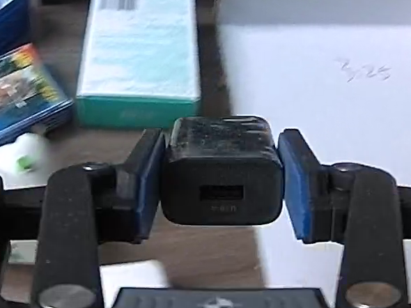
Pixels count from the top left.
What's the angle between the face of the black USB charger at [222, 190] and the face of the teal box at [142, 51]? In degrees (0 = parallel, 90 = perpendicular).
59°.
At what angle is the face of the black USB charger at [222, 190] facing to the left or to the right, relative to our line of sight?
0°.
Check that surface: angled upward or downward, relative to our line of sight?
Down.
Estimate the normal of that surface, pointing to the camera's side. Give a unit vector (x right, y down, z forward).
x=-0.03, y=0.43, z=-0.90
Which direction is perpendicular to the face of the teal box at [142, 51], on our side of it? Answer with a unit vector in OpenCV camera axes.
x=0.11, y=-0.54, z=-0.83
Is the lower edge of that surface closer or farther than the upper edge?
Closer.
